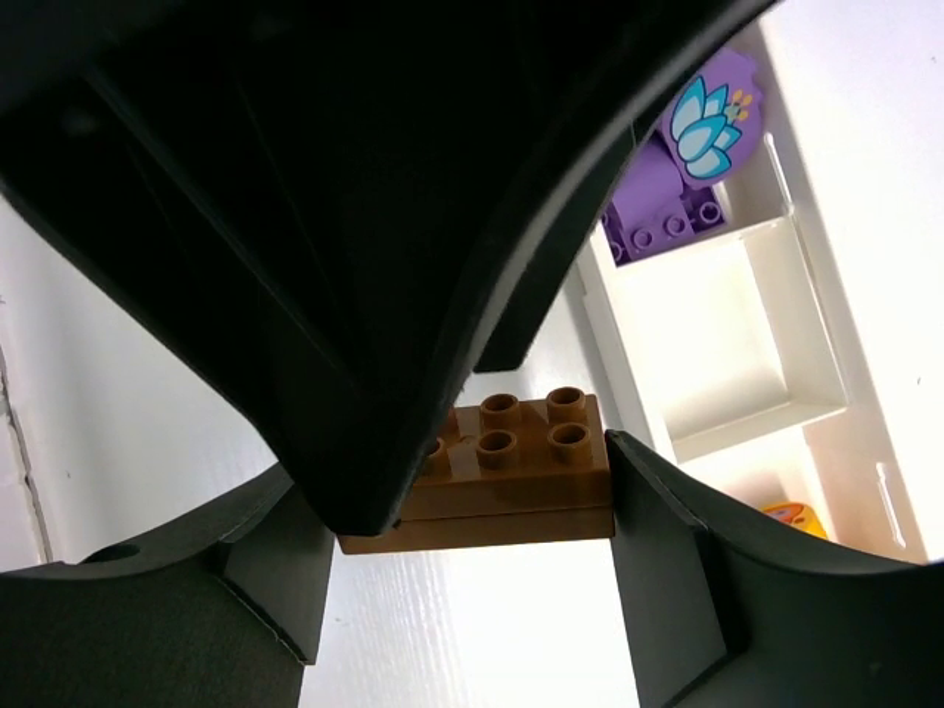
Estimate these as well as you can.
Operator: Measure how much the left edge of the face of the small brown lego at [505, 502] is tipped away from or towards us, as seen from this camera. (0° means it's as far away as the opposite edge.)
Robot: 2° away.
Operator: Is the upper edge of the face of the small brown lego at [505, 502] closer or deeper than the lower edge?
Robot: Closer.
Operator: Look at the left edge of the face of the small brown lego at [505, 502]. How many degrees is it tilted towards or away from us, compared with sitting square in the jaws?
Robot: 4° away.
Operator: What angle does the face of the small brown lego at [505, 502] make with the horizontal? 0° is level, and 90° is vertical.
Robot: 29°.
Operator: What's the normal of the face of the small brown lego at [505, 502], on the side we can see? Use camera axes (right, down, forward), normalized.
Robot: (-0.07, 0.46, -0.89)
